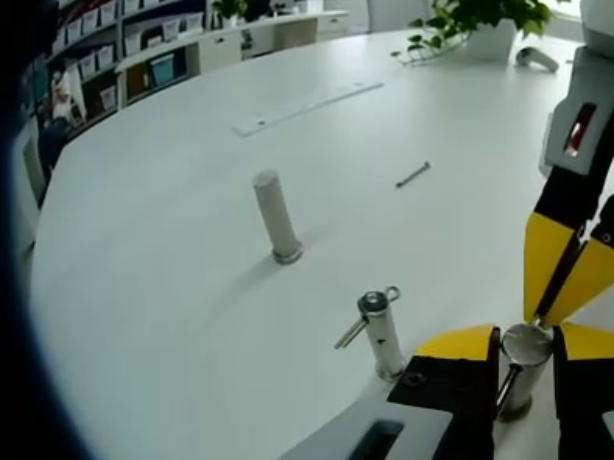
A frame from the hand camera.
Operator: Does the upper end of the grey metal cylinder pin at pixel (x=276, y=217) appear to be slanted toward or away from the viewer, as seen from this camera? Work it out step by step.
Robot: Ends: upper (x=264, y=171); lower (x=291, y=262)
Axis, lower to upper (right, down, forward): (-0.22, -0.77, -0.60)
Result: toward the viewer
